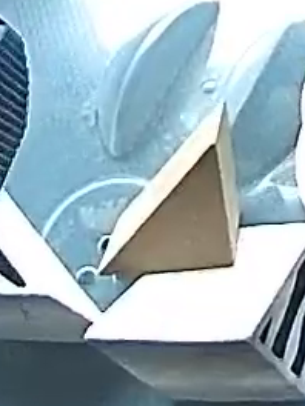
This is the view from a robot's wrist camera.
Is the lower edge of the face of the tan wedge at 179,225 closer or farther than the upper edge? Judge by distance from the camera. Farther.
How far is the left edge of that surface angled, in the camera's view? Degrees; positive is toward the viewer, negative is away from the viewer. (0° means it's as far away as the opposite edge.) -2
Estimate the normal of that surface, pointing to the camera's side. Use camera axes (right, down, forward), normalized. [-0.05, 0.44, -0.90]
